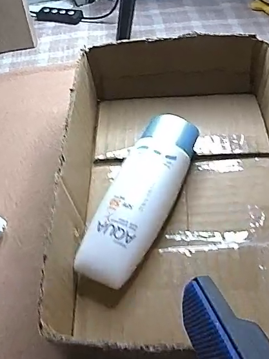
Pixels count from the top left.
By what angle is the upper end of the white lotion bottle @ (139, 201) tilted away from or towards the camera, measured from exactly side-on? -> away by 28 degrees
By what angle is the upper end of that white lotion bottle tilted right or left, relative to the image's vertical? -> right by 27 degrees
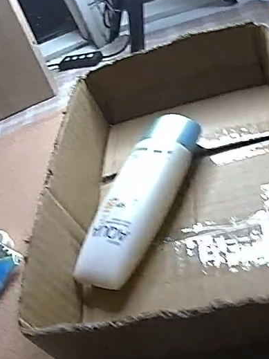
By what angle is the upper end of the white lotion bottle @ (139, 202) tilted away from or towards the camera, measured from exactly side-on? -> away by 30 degrees
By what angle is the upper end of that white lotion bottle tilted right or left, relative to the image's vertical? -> right by 29 degrees
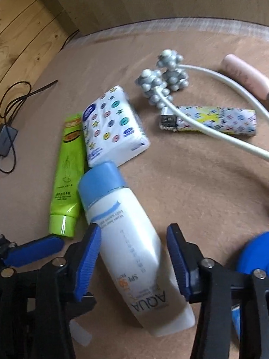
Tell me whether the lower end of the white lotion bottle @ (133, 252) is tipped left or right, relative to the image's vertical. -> right
